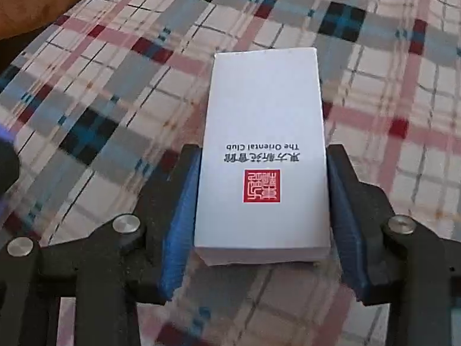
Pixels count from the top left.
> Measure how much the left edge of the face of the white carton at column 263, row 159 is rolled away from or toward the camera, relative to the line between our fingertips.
away by 5 degrees
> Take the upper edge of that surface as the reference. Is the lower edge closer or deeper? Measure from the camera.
closer
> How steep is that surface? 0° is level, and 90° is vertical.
0 degrees
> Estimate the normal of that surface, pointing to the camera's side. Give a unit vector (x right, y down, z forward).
[-0.15, -0.38, -0.91]
